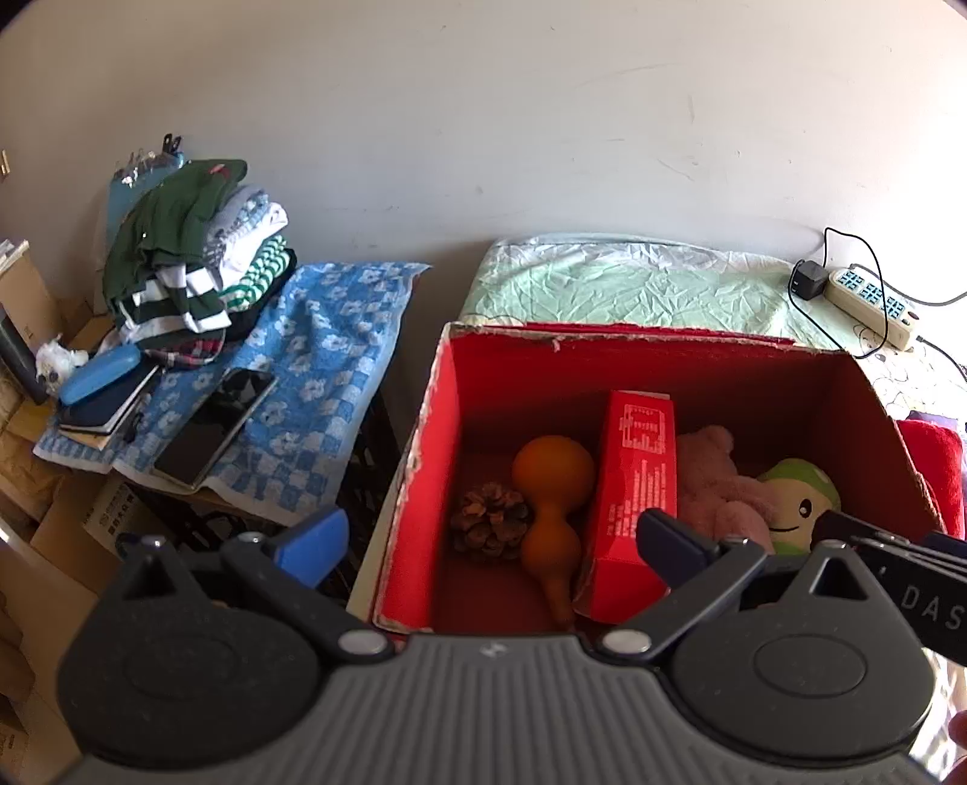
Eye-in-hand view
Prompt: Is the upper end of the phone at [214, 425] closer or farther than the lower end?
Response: Farther.

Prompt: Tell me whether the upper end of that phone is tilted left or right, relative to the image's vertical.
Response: Right.

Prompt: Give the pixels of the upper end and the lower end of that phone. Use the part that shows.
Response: [262, 364] and [169, 488]

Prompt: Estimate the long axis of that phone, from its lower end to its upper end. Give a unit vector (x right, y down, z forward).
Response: (0.24, -0.66, 0.71)

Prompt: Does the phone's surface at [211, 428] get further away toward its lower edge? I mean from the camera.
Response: No.

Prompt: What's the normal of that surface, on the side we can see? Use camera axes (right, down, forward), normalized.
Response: (-0.02, -0.73, -0.68)

